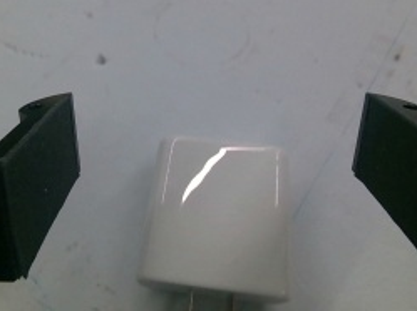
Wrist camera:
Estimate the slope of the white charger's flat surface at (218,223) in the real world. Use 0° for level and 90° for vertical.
3°
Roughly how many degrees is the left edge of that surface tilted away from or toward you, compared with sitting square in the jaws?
1° toward
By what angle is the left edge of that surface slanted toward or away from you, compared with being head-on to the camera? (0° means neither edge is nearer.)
6° toward
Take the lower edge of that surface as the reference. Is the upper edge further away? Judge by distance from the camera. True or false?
true
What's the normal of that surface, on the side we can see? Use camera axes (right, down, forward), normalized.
(0.07, -0.37, -0.93)
